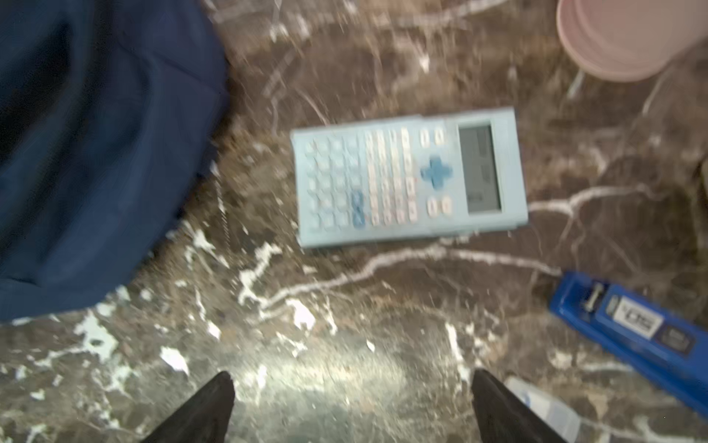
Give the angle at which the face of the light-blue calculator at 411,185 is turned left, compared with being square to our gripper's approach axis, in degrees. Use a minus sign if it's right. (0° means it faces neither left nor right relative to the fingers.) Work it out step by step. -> Normal (right, down, forward): x=-0.04, y=-0.07, z=-1.00
Fingers: x=-0.02, y=-0.45, z=0.89
Result: 4
